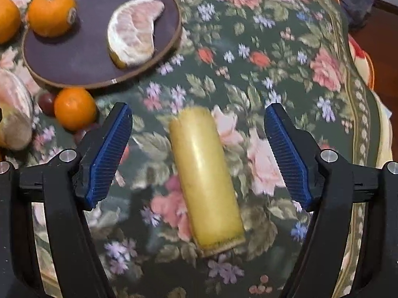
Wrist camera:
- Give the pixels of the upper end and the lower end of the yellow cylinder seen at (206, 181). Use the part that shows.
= (188, 107) and (225, 252)
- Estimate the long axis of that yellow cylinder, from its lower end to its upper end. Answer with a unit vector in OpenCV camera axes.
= [-0.22, -0.94, 0.27]
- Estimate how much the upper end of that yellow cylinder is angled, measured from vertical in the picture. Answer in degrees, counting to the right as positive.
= -14
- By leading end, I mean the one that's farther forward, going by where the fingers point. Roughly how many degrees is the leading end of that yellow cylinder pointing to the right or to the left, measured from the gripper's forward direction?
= 15° to the left
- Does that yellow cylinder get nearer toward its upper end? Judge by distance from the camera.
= No
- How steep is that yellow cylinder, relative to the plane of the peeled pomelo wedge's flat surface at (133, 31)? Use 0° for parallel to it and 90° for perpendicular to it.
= 4°
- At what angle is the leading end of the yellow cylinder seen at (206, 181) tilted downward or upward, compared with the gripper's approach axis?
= 35° upward
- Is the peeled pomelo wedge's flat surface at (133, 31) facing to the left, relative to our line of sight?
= No
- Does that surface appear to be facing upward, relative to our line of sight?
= Yes
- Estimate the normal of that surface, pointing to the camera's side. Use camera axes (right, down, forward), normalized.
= [0.27, -0.39, -0.88]
